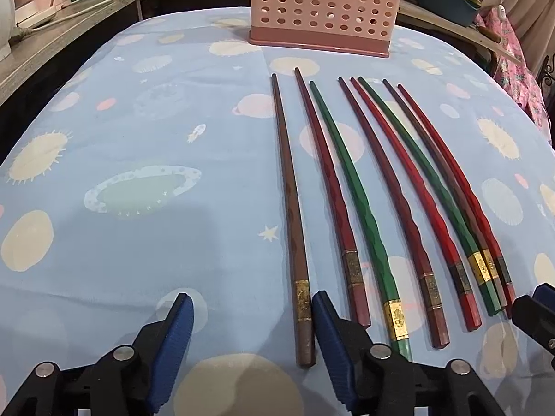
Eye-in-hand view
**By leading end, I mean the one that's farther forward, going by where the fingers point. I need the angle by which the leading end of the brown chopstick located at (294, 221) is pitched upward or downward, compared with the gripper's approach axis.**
upward by 42°

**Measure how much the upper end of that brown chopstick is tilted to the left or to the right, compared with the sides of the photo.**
to the left by 6°

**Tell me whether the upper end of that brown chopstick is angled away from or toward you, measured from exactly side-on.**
away from me

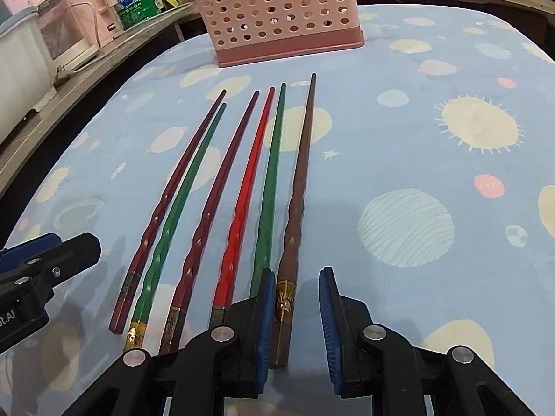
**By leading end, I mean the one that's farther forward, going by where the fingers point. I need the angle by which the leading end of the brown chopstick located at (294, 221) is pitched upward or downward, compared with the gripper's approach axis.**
upward by 38°

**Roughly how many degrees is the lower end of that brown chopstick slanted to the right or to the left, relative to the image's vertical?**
to the left by 7°

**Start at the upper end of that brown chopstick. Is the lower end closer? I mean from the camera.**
yes

